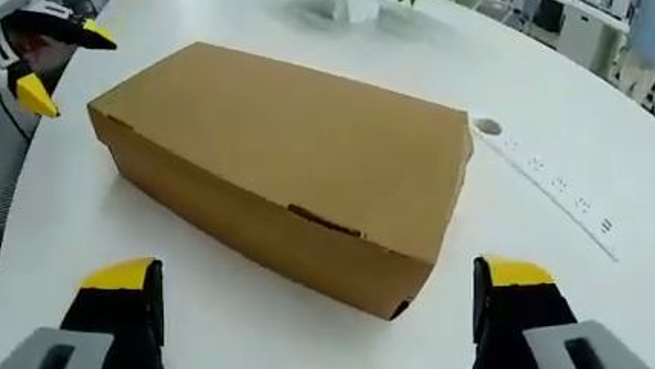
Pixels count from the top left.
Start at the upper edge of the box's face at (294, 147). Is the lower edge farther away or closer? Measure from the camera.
Closer.
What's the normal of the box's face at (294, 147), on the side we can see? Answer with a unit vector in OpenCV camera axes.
x=0.06, y=-0.69, z=-0.72
